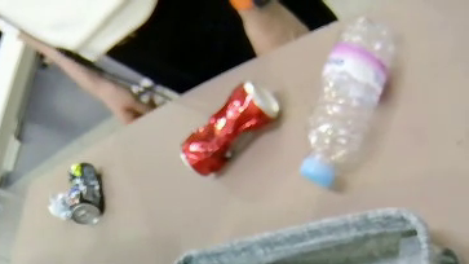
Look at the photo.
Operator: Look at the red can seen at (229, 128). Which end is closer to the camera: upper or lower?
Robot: The upper end
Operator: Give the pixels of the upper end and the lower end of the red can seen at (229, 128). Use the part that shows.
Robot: (267, 89) and (190, 167)
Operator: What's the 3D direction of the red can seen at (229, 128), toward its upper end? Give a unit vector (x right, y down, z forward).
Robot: (0.65, -0.65, -0.40)
